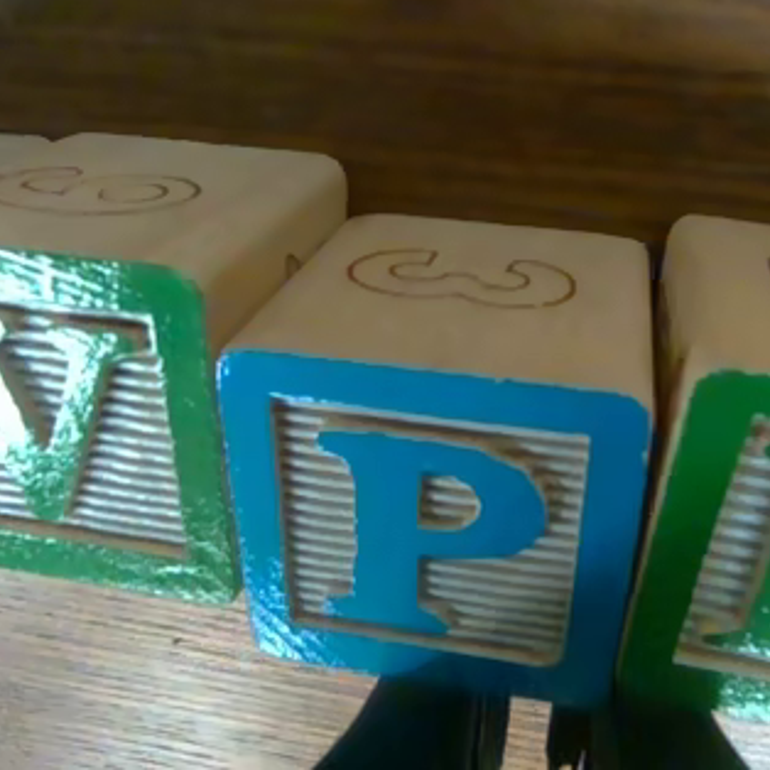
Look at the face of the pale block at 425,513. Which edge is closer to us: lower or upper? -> Upper
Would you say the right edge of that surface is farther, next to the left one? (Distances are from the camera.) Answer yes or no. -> No
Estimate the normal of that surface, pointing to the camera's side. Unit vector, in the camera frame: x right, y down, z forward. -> x=-0.23, y=0.48, z=-0.85
